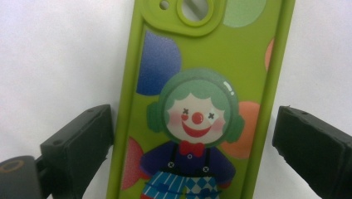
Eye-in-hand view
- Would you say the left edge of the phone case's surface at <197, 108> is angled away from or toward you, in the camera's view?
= toward
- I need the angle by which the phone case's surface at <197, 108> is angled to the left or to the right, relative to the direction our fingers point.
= 4 degrees right
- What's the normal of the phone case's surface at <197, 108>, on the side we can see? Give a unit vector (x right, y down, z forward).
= [0.08, 0.10, -0.99]
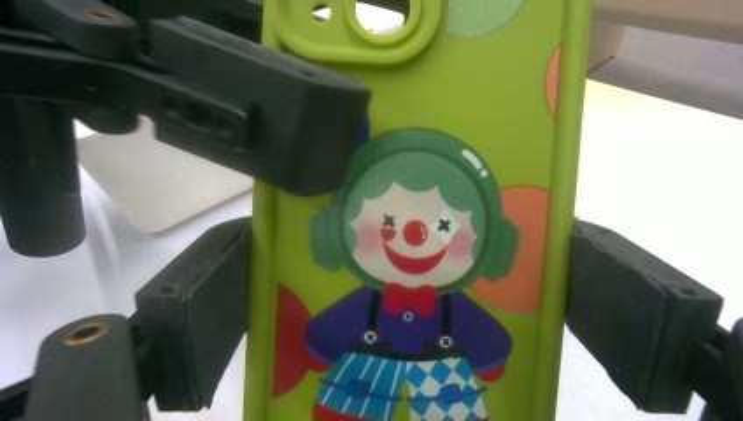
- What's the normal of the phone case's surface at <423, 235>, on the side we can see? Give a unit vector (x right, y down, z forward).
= [-0.04, 0.05, -1.00]
